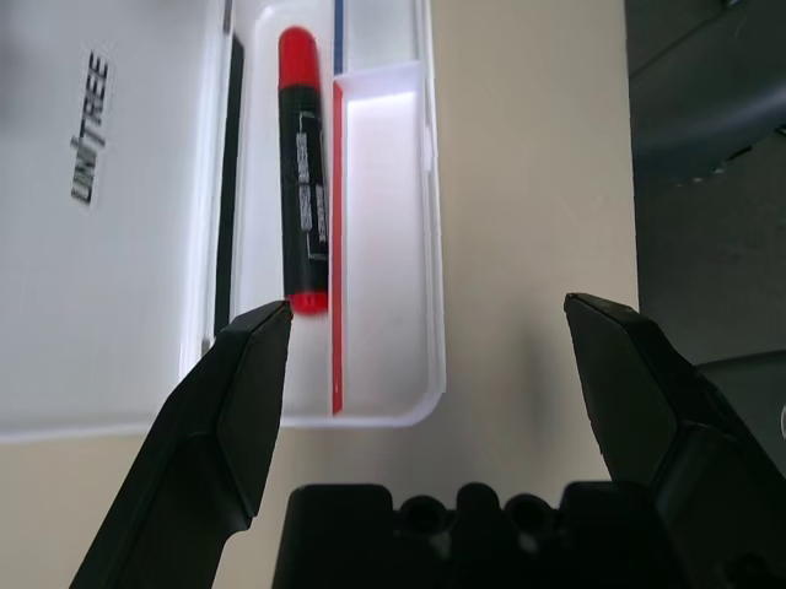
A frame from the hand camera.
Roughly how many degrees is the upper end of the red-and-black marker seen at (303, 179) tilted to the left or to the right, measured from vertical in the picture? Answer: 3° to the left.
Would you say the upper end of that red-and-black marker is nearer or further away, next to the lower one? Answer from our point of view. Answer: Further away.
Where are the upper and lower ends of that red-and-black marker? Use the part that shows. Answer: (295, 27) and (311, 313)
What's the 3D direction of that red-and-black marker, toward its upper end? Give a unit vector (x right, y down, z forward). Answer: (-0.10, -0.96, 0.25)
